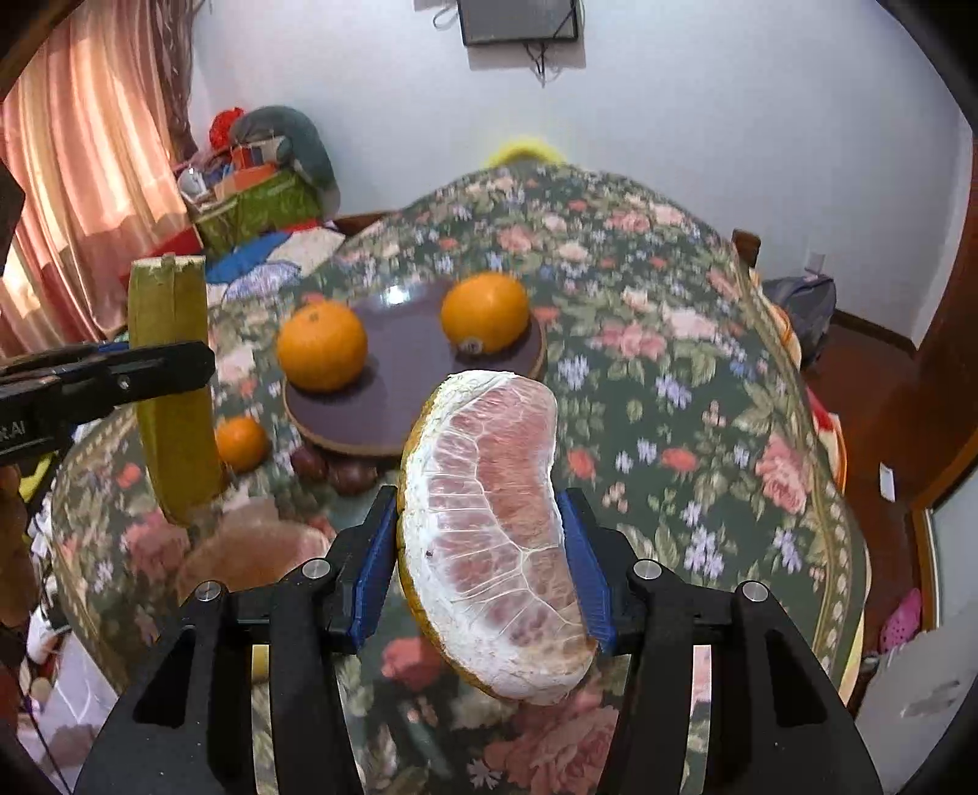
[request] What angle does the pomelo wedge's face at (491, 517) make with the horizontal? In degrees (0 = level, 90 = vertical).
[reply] 14°
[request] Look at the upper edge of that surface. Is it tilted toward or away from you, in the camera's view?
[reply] away
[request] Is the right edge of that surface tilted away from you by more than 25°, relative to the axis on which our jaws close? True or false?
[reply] false
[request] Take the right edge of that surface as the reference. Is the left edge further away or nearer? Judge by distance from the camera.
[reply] nearer
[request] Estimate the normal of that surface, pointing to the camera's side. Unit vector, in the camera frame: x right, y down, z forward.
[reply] x=0.26, y=-0.63, z=-0.73
